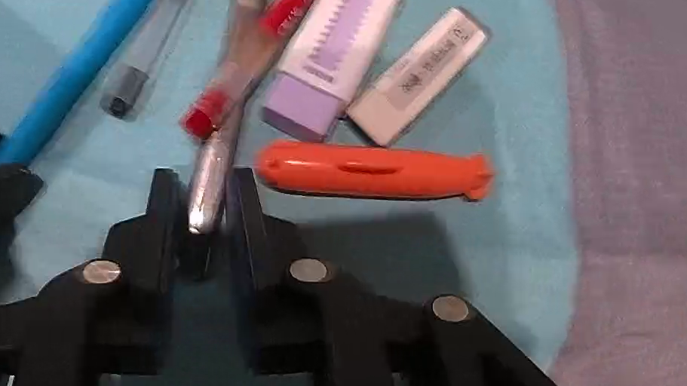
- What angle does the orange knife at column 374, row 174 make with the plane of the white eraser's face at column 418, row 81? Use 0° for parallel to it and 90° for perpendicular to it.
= 3°
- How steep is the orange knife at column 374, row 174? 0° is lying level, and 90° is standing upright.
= 2°
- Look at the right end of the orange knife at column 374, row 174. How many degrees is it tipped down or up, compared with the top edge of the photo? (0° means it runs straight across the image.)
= 3° down
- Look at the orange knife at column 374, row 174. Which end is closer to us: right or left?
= left
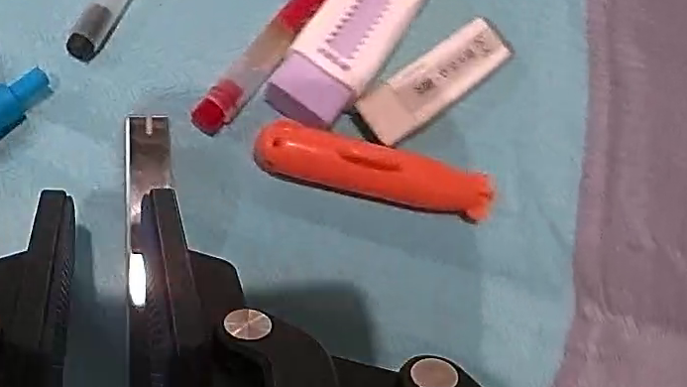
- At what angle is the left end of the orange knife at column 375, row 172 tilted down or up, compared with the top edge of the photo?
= 15° up
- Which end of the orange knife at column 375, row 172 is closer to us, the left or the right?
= left
